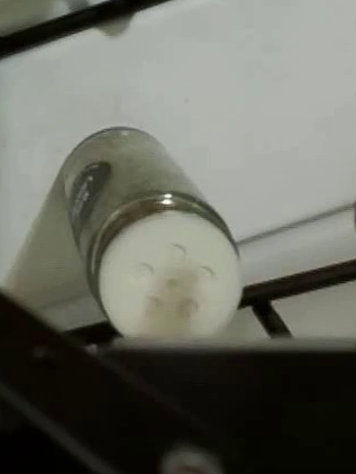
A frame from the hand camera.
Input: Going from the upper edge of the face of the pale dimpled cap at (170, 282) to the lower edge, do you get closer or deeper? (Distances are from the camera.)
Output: Deeper.
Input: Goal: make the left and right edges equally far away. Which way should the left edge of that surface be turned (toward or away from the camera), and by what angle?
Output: Turn it away from the camera by 12°.
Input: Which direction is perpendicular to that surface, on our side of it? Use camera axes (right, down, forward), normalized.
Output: x=0.20, y=0.34, z=-0.92
